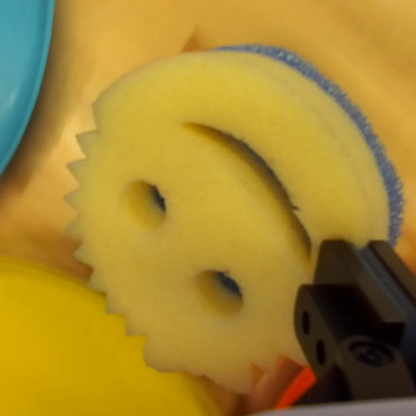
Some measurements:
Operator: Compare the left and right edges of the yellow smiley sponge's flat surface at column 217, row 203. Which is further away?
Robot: the left edge
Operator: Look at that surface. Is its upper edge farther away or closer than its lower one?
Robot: closer
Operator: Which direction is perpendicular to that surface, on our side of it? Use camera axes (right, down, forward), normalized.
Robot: x=-0.44, y=0.34, z=-0.83
